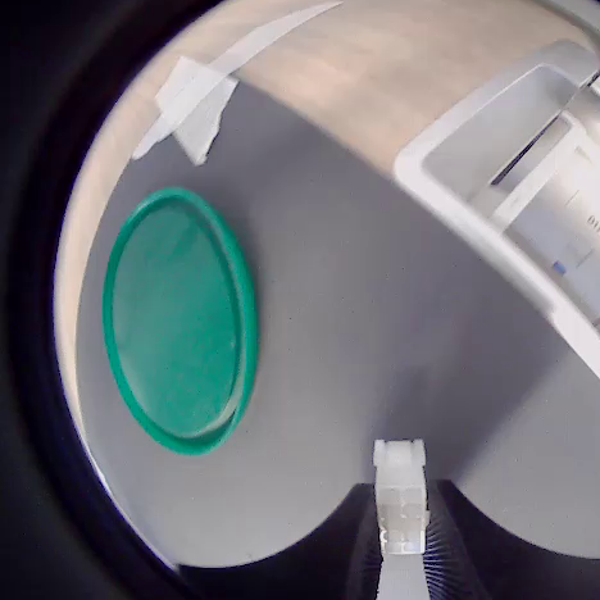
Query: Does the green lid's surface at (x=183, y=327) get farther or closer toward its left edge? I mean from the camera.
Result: farther
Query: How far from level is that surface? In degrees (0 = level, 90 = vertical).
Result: 1 deg
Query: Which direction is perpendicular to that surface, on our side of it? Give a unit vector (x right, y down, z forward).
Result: x=-0.32, y=-0.01, z=-0.95
